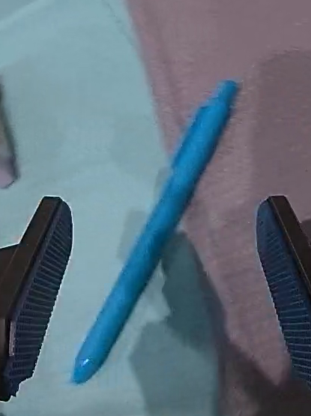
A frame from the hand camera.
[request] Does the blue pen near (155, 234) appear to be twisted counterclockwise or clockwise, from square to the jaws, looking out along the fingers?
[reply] CW
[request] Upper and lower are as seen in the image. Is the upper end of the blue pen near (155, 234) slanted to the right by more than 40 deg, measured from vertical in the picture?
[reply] No
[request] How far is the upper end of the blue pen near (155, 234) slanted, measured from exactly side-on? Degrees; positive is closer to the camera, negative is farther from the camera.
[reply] 0
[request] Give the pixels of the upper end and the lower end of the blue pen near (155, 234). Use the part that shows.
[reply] (229, 79) and (77, 385)
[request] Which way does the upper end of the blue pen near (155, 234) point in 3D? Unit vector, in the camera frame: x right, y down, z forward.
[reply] x=0.44, y=-0.90, z=0.04
